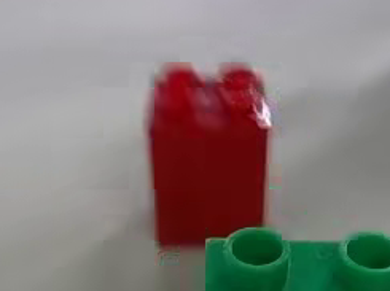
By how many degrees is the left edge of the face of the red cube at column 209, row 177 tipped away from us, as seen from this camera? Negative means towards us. -1
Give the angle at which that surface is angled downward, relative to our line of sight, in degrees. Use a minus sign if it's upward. 24
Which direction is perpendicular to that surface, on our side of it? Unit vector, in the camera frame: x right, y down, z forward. x=0.00, y=0.37, z=-0.93
